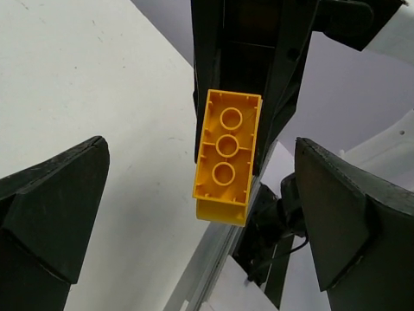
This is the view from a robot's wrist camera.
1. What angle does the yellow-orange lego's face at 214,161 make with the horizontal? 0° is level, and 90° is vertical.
59°.
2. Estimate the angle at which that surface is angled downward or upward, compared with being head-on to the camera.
3° upward.
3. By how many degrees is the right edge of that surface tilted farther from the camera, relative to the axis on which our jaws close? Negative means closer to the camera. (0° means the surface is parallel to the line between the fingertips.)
-8
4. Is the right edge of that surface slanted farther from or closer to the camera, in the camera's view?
Closer to the camera.
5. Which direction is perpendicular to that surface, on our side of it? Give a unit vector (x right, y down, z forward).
[-0.16, -0.07, -0.98]
